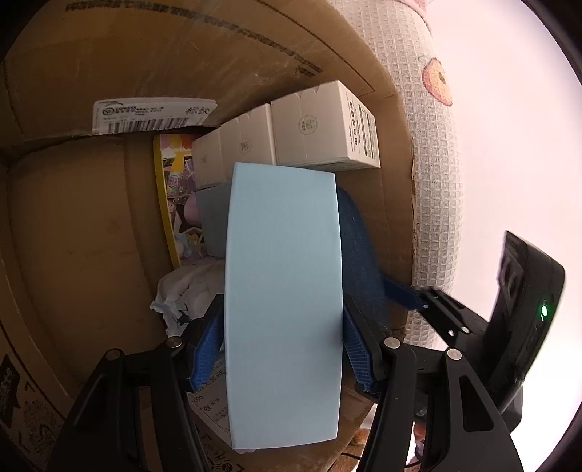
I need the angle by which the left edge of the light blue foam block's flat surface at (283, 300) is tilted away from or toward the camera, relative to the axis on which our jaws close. 10° toward the camera
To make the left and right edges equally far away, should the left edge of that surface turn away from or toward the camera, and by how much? turn it 10° away from the camera
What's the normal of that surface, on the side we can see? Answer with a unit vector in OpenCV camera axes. x=0.20, y=-0.19, z=-0.96
